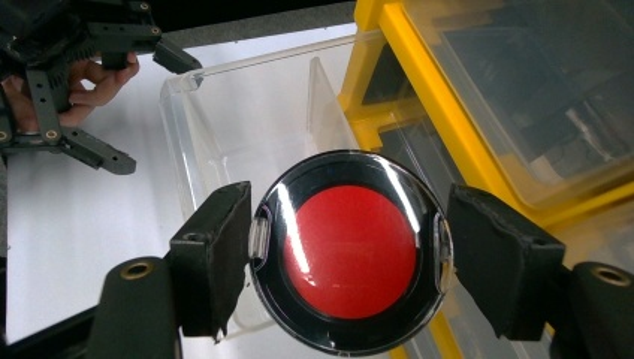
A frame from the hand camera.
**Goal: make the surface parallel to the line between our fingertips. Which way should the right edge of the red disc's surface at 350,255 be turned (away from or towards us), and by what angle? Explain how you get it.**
Normal (right, down, forward): (-0.02, -0.26, -0.97)
Line between the fingertips: (1.00, 0.01, 0.01)
Result: turn it away from us by 2°

